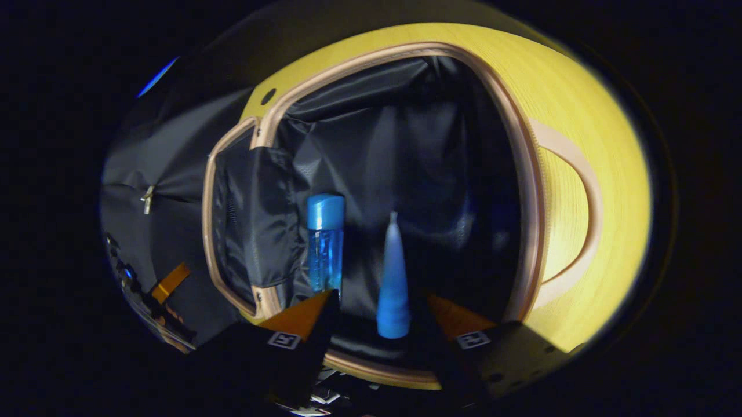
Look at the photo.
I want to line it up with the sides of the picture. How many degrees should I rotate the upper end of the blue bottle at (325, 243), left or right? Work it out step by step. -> Ends: upper (326, 194); lower (327, 293)
Result: turn it 1° right
